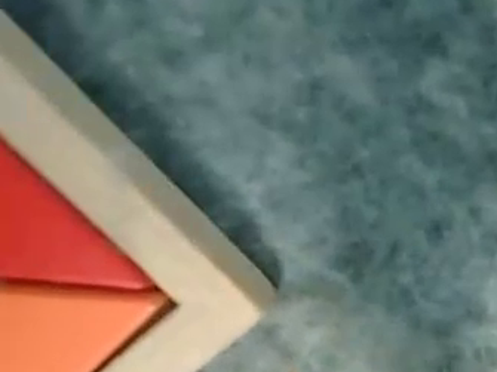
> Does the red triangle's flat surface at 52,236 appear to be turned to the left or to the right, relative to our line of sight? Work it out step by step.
Normal (right, down, forward): [-0.29, 0.23, -0.93]
Result: Left.
